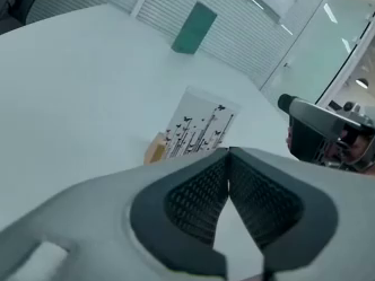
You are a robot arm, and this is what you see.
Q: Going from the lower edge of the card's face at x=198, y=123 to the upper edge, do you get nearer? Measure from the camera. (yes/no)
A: yes
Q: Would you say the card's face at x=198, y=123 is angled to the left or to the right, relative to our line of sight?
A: to the right
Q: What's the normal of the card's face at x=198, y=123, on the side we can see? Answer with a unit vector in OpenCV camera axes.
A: (0.23, 0.57, -0.79)
